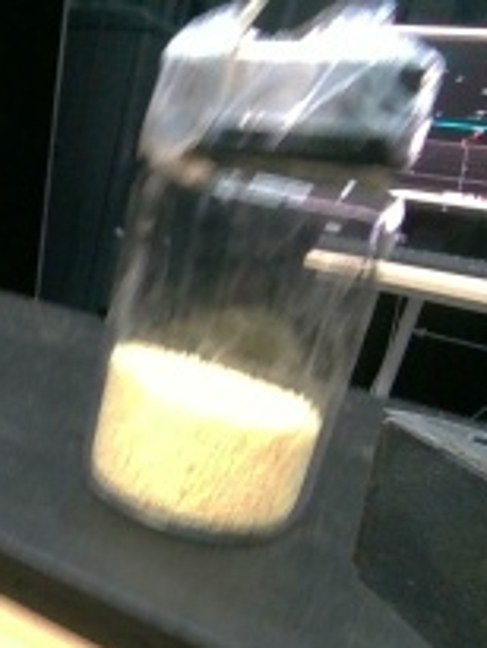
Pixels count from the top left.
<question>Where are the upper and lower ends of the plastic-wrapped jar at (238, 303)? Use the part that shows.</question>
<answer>(301, 44) and (181, 533)</answer>
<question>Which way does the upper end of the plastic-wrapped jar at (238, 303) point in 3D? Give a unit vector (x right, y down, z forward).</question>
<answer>x=0.21, y=-0.95, z=-0.22</answer>
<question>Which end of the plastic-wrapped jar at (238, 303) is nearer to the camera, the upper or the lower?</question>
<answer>upper</answer>
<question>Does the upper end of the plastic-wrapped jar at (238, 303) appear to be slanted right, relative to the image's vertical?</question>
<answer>yes</answer>
